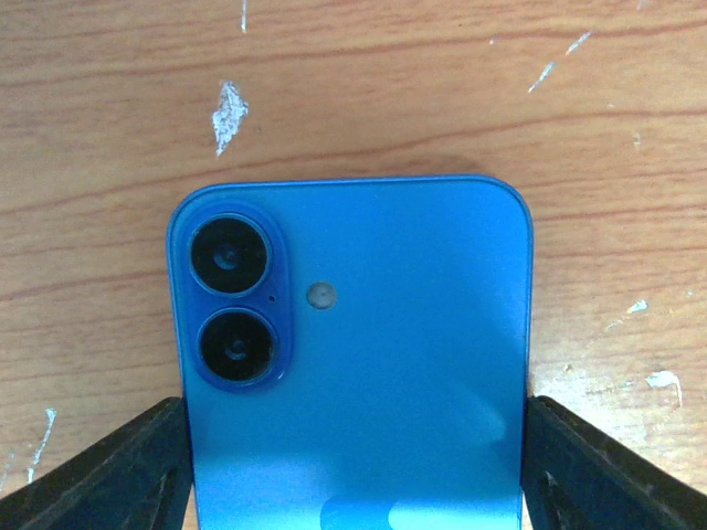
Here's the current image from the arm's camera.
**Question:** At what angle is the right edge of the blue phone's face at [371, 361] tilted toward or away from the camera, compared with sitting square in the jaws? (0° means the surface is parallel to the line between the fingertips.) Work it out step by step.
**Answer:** Normal (right, down, forward): (0.01, 0.15, -0.99)
Line between the fingertips: (1.00, -0.01, -0.01)
Result: 1 deg away from the camera.

